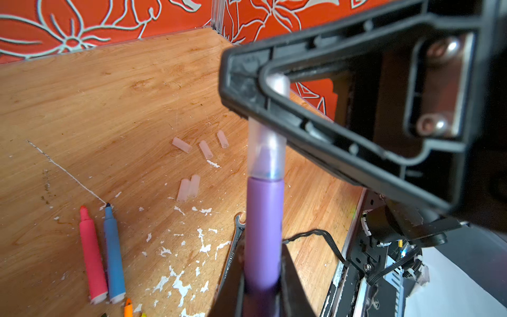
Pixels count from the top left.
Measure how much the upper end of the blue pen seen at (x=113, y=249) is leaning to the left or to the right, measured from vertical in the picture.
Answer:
To the left by 6 degrees
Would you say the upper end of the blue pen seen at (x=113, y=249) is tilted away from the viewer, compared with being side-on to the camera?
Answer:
Yes
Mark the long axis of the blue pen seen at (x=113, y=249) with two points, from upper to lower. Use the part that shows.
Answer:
(x=107, y=203) and (x=118, y=302)
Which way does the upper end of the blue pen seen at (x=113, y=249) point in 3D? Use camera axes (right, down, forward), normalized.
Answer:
[-0.44, -0.80, 0.40]
